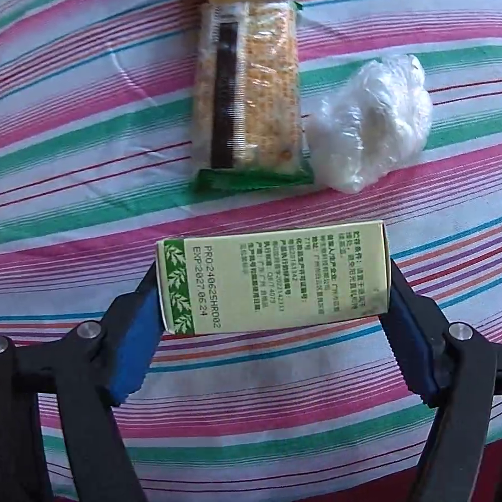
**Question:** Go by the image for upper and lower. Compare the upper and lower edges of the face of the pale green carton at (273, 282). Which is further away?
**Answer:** The lower edge.

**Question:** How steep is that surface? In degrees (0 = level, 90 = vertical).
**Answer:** 7°.

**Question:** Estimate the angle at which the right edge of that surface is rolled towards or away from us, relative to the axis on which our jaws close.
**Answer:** 0°.

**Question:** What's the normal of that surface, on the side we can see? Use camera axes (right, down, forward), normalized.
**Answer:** (-0.06, 0.10, -0.99)

